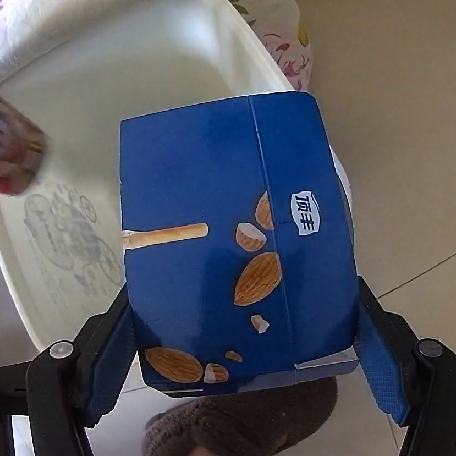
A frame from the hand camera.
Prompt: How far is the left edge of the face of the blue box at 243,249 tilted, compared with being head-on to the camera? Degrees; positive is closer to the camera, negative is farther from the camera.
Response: -2

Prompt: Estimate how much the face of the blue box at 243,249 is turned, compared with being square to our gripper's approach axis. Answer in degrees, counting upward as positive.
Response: 30

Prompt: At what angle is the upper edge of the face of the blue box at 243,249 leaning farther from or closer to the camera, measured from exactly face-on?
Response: 6 deg farther

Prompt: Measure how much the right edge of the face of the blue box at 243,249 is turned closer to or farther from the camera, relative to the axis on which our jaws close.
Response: 1 deg closer

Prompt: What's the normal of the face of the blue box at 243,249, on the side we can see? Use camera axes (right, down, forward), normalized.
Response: x=-0.07, y=-0.16, z=-0.98

